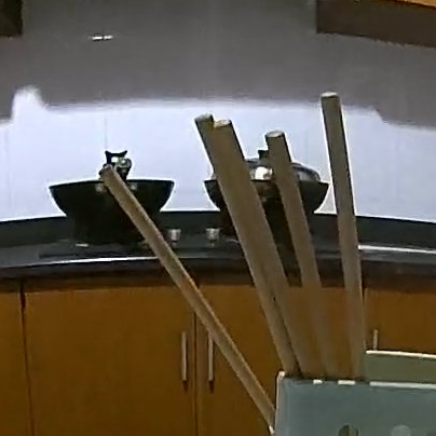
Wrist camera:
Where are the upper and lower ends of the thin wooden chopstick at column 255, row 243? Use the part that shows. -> column 211, row 113 and column 294, row 377
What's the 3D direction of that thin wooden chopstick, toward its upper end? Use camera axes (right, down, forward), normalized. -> x=-0.29, y=-0.89, z=-0.35
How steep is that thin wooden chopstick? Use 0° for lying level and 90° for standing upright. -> 62 degrees
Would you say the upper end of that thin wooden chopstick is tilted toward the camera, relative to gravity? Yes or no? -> Yes
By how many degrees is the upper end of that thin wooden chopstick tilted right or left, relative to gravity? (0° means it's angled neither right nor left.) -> Left by 17 degrees
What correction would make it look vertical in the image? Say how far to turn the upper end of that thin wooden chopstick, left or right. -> Turn it right by 18 degrees
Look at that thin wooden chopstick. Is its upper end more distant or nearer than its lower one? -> Nearer
